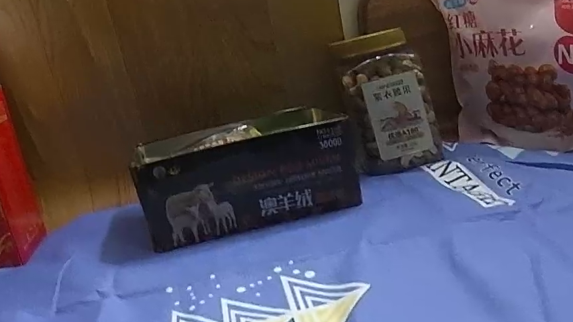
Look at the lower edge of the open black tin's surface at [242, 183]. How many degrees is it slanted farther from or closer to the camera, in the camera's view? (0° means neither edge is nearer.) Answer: 13 deg farther
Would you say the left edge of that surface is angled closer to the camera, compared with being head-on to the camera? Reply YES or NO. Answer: YES
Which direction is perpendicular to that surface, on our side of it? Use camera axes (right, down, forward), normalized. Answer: (0.25, 0.18, -0.95)
